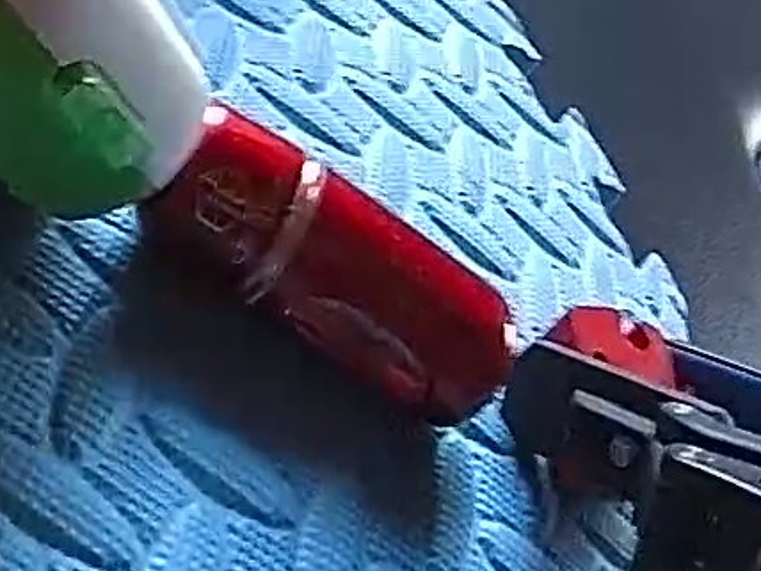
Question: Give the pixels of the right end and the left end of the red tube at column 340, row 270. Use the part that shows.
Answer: column 493, row 397 and column 177, row 150

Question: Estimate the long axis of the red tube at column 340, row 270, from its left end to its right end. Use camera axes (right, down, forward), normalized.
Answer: x=0.76, y=0.54, z=0.35

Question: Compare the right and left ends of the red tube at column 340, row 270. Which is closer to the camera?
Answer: Left.

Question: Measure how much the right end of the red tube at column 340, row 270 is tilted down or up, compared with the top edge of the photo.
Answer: Down by 38 degrees.

